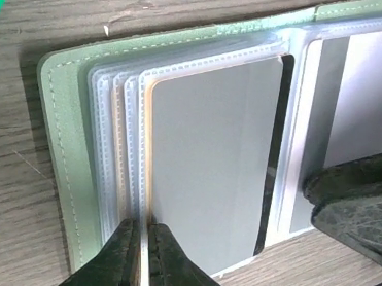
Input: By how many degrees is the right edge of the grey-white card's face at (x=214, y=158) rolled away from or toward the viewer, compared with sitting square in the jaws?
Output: Away from the viewer by 28°.
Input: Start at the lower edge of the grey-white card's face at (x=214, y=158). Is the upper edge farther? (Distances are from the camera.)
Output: No.
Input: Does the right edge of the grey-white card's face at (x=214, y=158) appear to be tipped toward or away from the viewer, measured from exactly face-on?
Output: Away from the viewer.
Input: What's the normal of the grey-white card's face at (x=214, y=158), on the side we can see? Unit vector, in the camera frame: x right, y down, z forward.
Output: (0.54, 0.37, -0.75)
